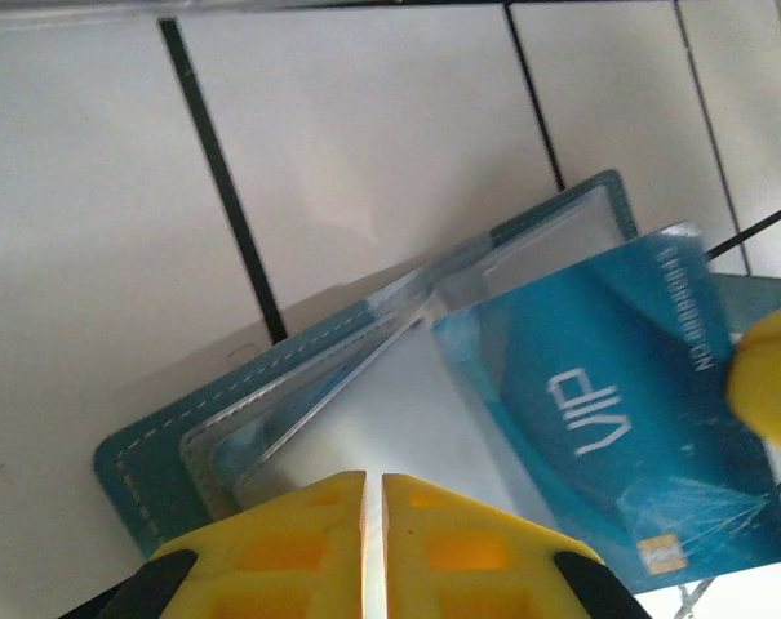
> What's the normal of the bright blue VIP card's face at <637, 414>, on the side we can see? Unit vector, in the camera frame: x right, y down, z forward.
(-0.14, 0.36, -0.92)
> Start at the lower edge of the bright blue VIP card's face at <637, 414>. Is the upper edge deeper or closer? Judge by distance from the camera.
closer
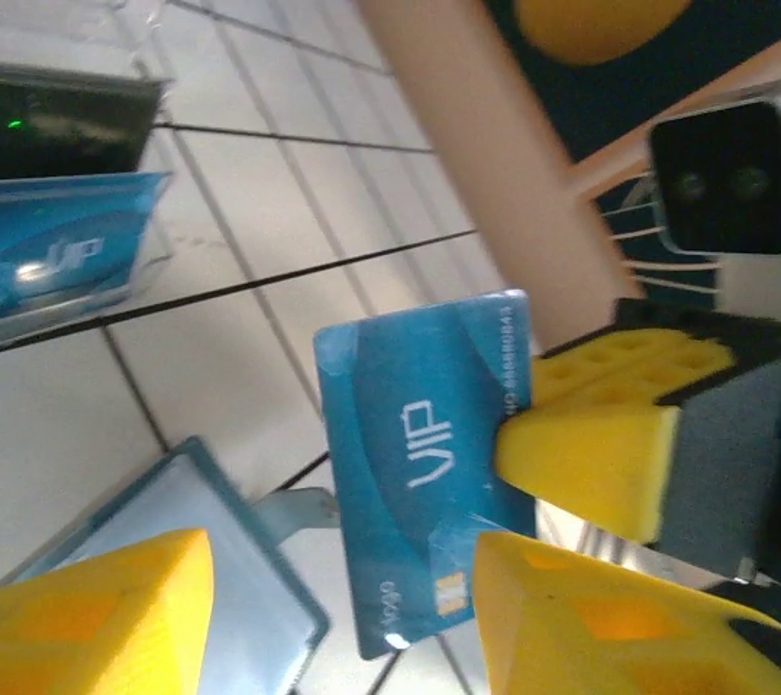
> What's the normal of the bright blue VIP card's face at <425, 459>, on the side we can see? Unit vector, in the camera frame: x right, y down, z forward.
(0.43, 0.17, -0.89)
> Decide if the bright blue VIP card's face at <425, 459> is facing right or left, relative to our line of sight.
right
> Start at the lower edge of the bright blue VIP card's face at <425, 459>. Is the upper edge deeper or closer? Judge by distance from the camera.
closer
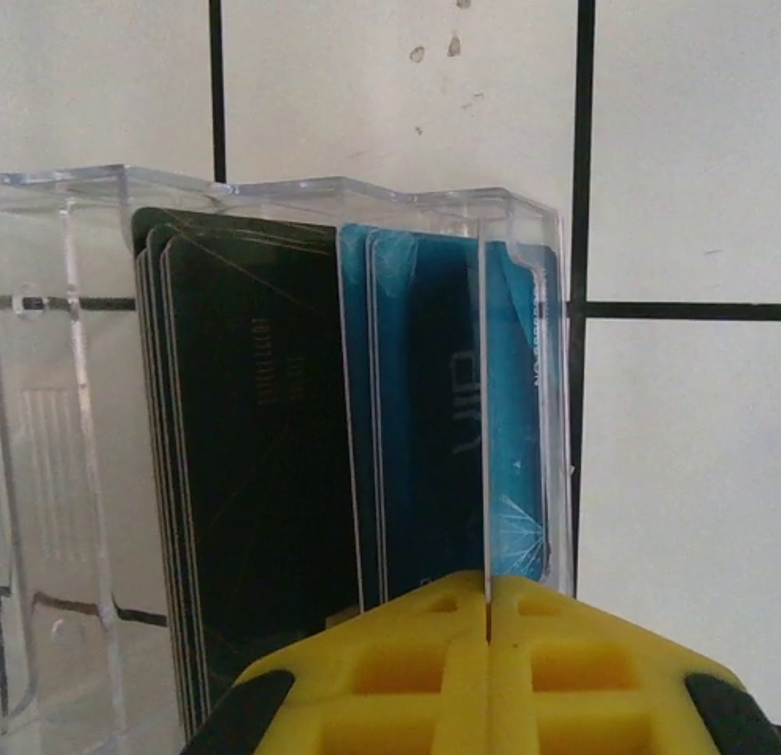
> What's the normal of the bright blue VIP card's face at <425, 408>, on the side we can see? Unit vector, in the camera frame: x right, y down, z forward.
(0.60, 0.05, -0.80)
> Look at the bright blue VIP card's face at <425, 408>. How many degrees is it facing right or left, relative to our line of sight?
40 degrees right
